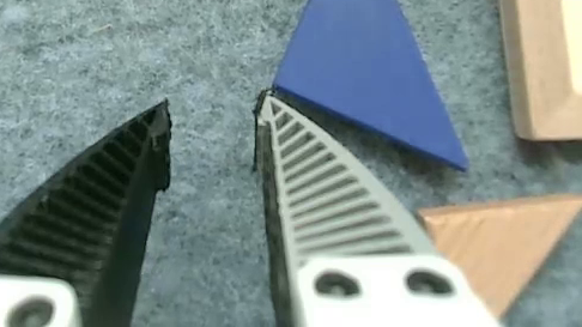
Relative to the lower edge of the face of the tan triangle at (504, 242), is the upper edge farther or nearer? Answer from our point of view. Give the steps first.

Normal (right, down, forward): [0.01, 0.10, -0.99]
Result: nearer

